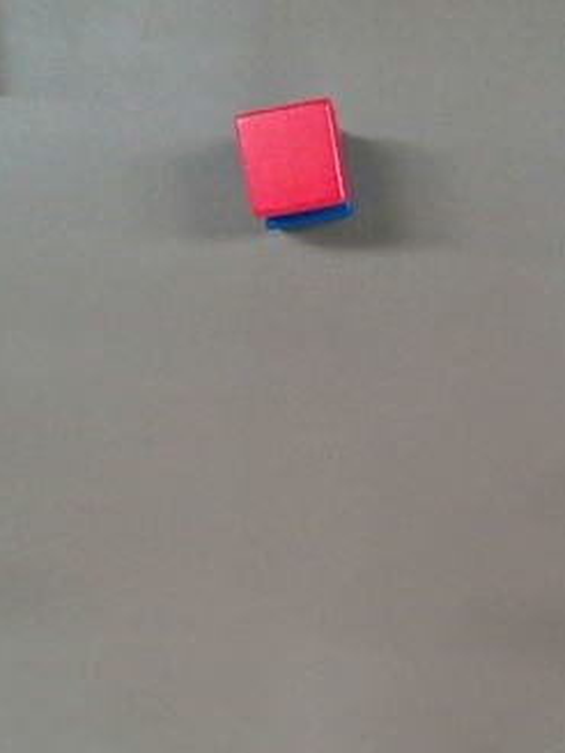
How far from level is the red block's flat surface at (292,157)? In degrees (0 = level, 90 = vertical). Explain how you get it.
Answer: Normal (right, down, forward): x=-0.19, y=0.23, z=-0.96
Up: x=-0.12, y=0.16, z=-0.98
Result: 6 degrees
